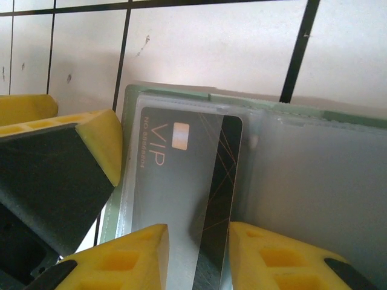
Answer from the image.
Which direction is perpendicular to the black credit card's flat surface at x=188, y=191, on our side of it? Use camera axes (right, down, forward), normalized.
x=-0.56, y=0.00, z=-0.83
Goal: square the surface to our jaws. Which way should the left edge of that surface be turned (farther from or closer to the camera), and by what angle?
Turn it closer to the camera by 33°.
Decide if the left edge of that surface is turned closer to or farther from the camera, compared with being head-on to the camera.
Farther.
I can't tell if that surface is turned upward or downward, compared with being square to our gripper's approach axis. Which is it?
Up.
